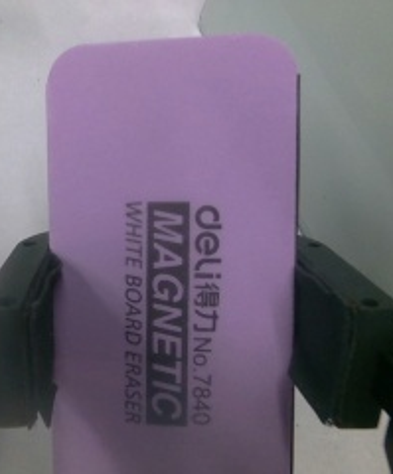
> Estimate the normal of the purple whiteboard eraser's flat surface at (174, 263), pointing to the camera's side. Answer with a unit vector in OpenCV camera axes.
x=0.00, y=0.04, z=-1.00
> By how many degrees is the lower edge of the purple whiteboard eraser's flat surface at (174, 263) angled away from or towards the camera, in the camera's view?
6° away
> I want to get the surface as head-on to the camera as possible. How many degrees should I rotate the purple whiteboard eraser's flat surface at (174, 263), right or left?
turn it 3° right
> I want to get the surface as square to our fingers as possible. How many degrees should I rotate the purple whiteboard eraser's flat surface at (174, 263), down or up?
turn it 16° down
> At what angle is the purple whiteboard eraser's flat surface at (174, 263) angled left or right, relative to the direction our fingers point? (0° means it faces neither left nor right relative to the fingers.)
10° left
